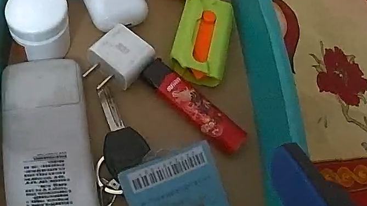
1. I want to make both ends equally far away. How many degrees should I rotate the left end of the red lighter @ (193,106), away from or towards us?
turn it 5 degrees towards us
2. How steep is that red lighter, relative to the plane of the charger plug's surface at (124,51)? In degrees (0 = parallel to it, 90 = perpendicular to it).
0 degrees
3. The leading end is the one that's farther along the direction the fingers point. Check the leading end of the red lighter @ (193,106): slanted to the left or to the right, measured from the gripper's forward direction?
left
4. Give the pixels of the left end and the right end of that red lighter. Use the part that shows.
(147,65) and (239,148)
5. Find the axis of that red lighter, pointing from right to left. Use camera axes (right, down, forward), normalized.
x=-0.73, y=-0.67, z=0.12
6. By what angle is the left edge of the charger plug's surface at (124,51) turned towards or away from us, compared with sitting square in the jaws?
2 degrees towards
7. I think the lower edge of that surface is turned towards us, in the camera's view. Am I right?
yes
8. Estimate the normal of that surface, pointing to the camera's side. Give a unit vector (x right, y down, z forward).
x=0.19, y=-0.38, z=-0.90
